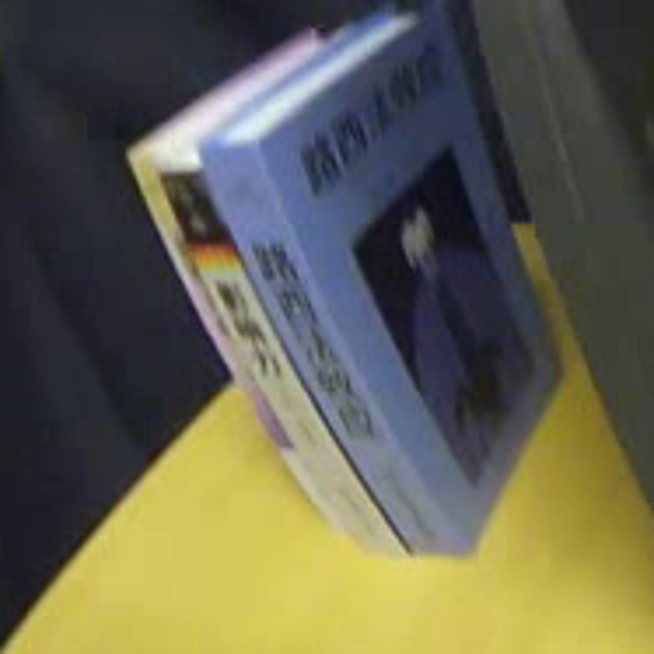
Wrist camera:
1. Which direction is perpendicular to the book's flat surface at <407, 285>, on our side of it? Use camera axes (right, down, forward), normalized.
[0.77, -0.01, -0.64]
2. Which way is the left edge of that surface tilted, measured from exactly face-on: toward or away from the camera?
toward
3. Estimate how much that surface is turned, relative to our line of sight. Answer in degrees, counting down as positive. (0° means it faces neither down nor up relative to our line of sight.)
-2
